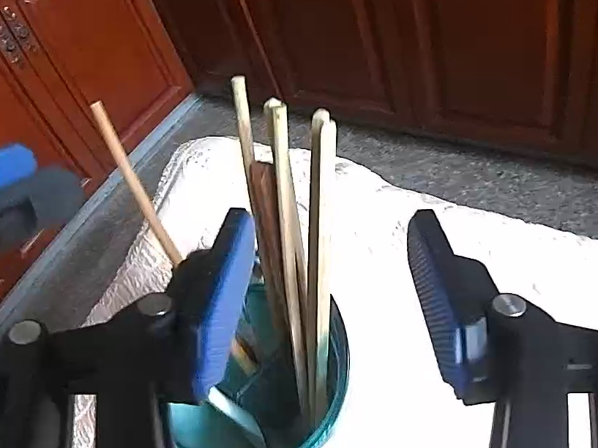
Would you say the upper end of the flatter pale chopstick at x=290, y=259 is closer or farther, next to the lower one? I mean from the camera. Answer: closer
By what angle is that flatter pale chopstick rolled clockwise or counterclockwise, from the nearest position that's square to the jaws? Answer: counterclockwise by 2°
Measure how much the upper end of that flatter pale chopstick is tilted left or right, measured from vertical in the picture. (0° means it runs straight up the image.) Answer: left by 5°
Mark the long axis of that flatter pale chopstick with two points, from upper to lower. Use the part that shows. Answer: x=278, y=98 and x=305, y=418
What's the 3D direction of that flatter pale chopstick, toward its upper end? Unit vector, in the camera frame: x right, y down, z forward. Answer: [-0.05, -0.85, -0.53]
